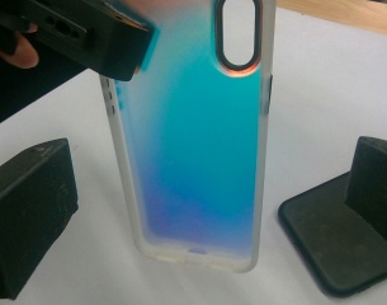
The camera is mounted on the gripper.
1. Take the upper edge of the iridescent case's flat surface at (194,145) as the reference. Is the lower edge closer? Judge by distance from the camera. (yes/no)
No.
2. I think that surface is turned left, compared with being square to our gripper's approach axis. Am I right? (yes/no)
Yes.
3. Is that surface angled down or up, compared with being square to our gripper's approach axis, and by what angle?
11 degrees down.
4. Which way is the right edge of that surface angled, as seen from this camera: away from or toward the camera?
Toward the camera.
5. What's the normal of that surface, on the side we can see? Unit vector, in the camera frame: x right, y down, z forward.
[-0.25, 0.46, -0.85]
